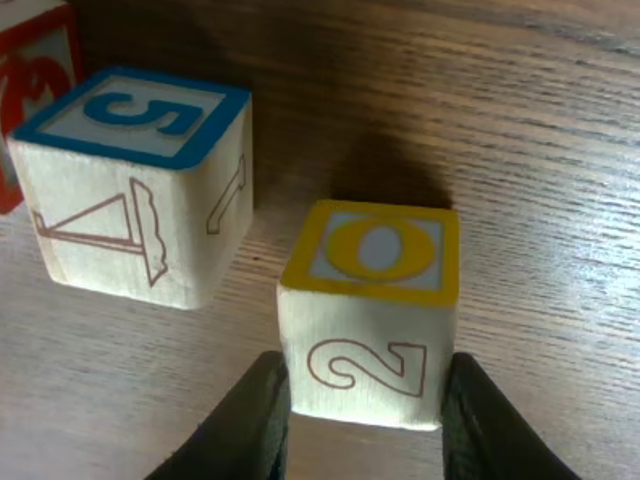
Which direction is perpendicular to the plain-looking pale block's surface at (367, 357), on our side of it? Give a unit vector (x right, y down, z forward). (-0.18, 0.49, -0.86)
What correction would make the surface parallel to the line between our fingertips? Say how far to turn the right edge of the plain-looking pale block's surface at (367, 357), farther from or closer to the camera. Turn it 6 degrees farther from the camera.
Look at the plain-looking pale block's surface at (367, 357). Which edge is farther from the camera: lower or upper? The lower edge.
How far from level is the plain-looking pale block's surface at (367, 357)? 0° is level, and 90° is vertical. 11 degrees.
